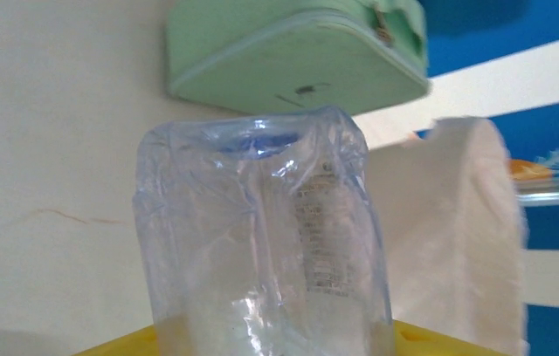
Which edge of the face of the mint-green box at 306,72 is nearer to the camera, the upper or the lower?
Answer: The upper edge.
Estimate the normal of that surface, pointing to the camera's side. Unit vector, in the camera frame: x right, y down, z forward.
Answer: [0.04, 0.99, -0.12]
